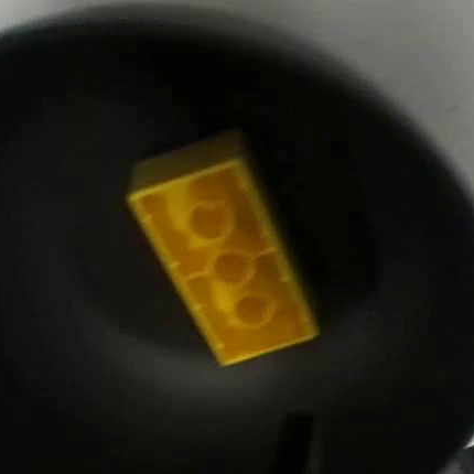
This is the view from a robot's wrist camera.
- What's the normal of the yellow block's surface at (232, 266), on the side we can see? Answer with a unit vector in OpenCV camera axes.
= (-0.01, 0.49, -0.87)
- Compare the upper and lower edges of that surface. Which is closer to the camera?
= Upper.
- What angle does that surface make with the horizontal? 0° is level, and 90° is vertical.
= 3°.
